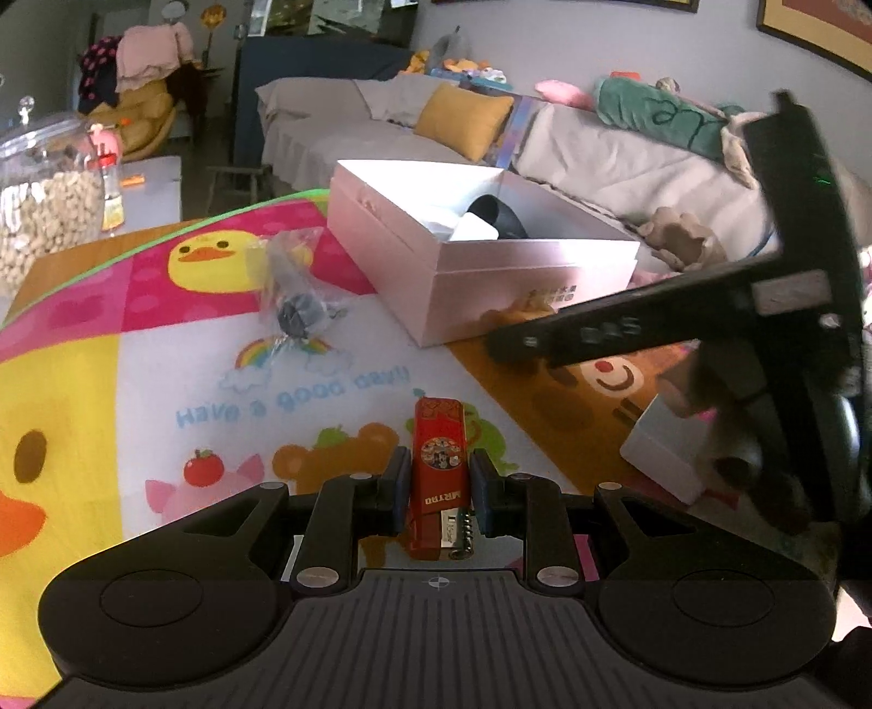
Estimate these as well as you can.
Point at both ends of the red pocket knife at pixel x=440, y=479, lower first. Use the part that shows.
x=438, y=559 and x=441, y=397
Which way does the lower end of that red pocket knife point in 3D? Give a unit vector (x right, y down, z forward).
(-0.02, 0.68, -0.73)
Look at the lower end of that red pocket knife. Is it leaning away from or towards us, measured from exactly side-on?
towards
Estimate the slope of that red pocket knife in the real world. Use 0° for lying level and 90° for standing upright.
5 degrees
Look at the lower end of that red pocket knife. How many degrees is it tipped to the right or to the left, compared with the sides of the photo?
1 degree left
